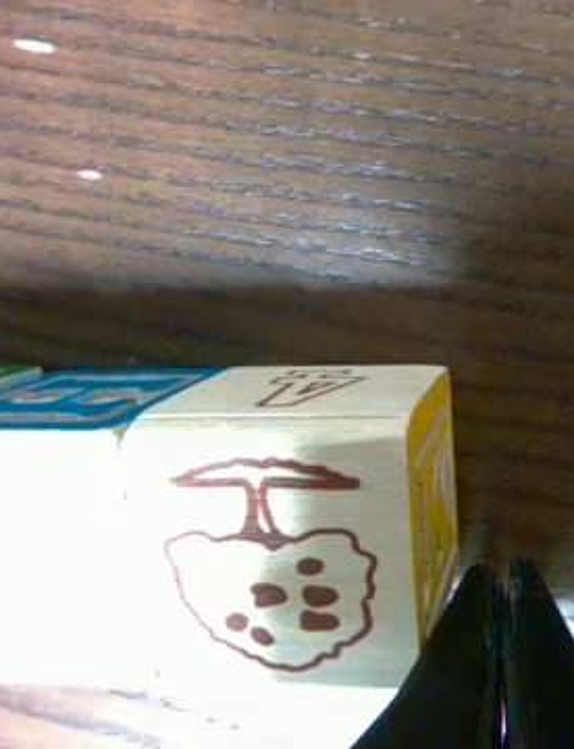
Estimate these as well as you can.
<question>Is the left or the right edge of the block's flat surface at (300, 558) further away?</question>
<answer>Left.</answer>
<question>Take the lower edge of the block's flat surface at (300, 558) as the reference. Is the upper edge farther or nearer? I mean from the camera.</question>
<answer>Nearer.</answer>
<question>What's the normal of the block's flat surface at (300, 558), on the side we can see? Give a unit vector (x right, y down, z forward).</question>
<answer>x=-0.32, y=0.21, z=-0.92</answer>
